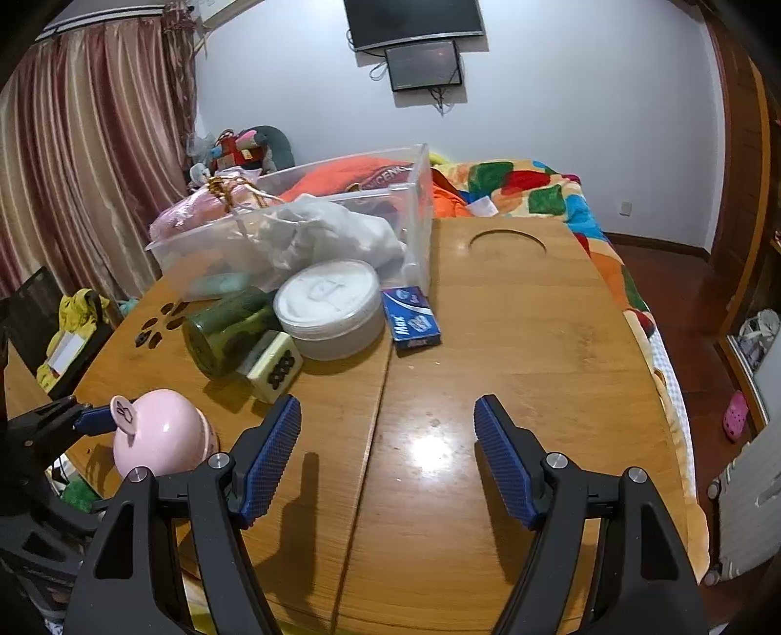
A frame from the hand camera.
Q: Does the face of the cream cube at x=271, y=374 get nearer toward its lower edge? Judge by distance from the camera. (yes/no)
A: no
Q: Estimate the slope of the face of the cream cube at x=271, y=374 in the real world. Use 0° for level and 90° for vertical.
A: 88°
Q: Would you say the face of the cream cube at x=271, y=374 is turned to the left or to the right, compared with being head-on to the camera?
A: to the right
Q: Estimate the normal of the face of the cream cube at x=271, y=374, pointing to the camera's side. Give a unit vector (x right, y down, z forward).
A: x=0.91, y=0.12, z=-0.40
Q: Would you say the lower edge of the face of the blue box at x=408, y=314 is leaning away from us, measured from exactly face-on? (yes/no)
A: no
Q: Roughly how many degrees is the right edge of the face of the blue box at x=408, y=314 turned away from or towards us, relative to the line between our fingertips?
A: towards us by 2°
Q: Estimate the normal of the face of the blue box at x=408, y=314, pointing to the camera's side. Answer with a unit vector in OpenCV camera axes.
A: x=-0.02, y=-0.75, z=-0.67
